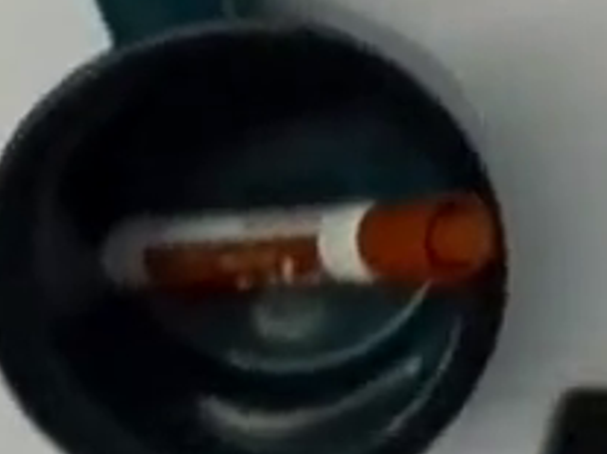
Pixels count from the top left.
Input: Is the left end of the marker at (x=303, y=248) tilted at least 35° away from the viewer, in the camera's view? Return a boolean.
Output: True
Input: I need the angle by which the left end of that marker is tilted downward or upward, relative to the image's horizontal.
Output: 3° downward.
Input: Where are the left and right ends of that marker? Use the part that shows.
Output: (x=101, y=260) and (x=497, y=237)
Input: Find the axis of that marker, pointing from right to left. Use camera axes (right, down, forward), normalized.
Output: [-0.59, 0.04, 0.80]
